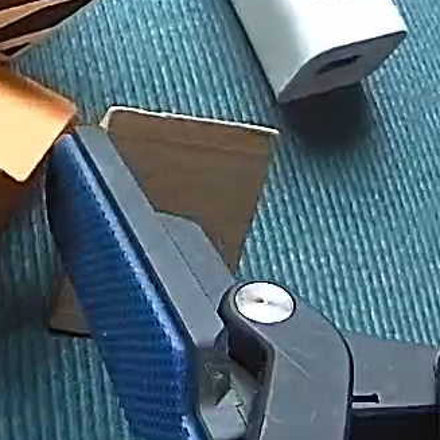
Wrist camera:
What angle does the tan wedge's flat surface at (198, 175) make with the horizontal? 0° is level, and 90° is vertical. 30 degrees
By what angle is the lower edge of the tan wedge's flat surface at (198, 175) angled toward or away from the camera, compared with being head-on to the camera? 3 degrees away
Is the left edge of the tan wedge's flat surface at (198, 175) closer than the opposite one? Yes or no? yes
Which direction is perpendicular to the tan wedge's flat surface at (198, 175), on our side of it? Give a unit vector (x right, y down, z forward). [0.26, 0.10, -0.96]
